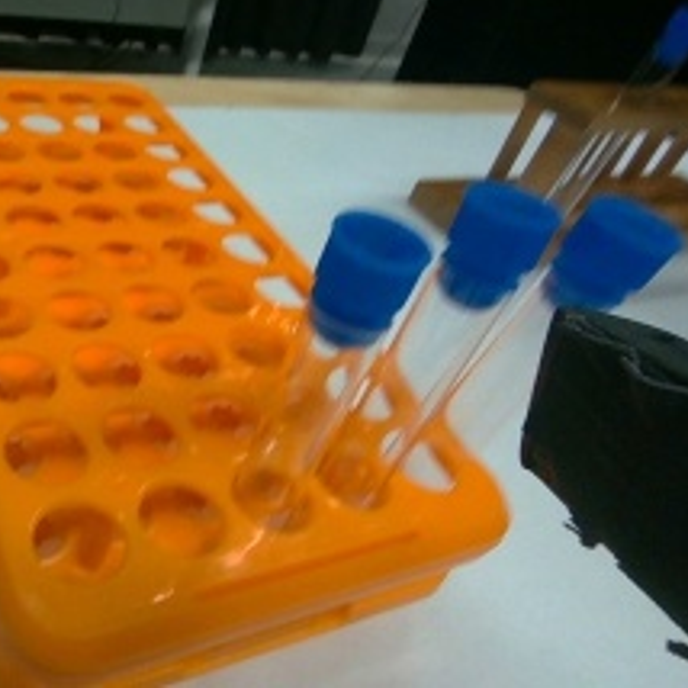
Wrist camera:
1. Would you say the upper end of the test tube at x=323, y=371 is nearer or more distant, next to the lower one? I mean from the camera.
Nearer.
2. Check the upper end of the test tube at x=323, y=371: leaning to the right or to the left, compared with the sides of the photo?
To the right.
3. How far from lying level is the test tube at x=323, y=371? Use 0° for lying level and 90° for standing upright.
80°.
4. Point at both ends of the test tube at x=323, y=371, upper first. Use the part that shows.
x=390, y=219 and x=256, y=521
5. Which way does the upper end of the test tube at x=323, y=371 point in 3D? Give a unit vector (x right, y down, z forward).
x=0.29, y=-0.65, z=-0.70
